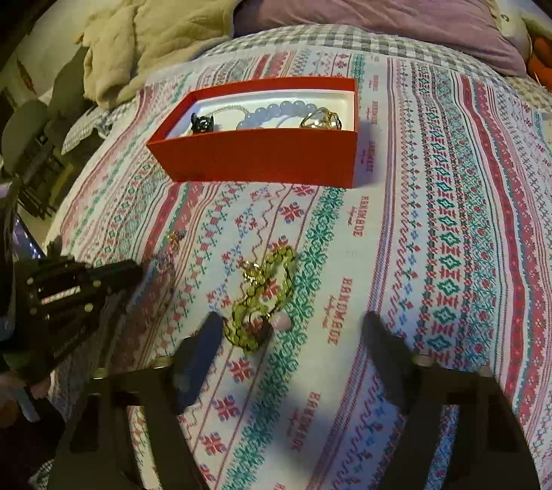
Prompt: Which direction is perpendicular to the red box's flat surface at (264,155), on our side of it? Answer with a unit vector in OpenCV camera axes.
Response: x=-0.22, y=0.88, z=-0.42

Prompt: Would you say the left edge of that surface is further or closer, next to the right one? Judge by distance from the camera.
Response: further

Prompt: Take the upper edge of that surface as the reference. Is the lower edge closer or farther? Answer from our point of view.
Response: farther

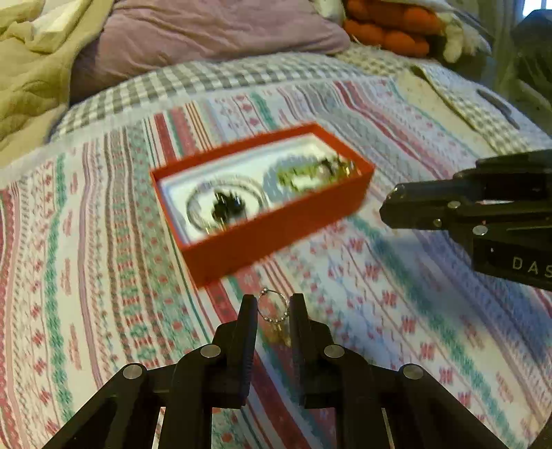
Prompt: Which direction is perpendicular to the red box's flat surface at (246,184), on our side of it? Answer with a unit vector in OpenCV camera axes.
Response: x=0.06, y=-0.58, z=-0.81

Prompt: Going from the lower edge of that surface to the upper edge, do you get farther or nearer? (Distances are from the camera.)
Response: farther

